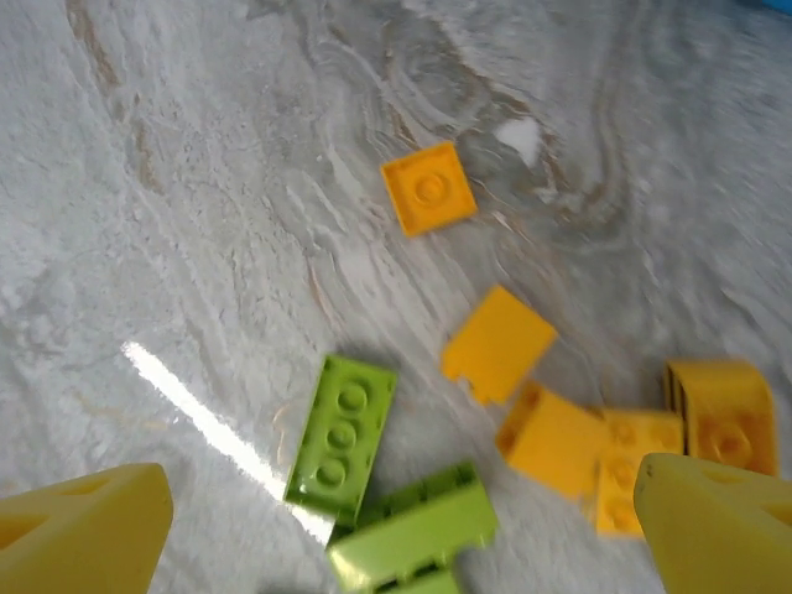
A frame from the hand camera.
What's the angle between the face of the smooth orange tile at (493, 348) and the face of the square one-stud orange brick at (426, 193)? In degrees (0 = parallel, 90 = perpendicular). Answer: 2 degrees
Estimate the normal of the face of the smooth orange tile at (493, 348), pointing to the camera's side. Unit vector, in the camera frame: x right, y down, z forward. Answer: x=-0.06, y=-0.04, z=-1.00
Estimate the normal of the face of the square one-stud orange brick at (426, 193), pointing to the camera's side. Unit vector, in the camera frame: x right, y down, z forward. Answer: x=-0.07, y=-0.06, z=-1.00
